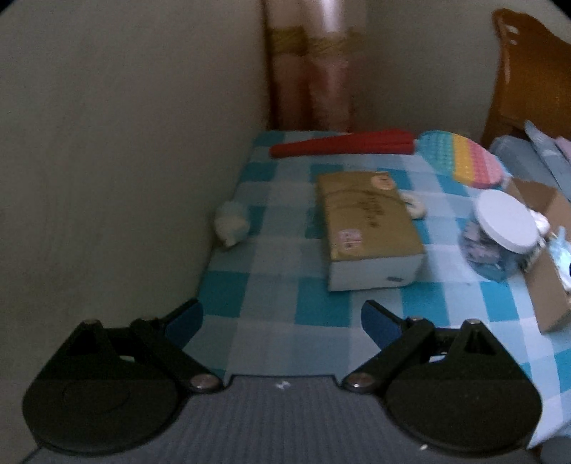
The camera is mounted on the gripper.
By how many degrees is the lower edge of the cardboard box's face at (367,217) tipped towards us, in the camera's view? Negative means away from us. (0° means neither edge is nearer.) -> 46
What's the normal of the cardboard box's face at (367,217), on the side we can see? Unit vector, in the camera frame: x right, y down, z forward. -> [-0.06, -0.67, -0.74]
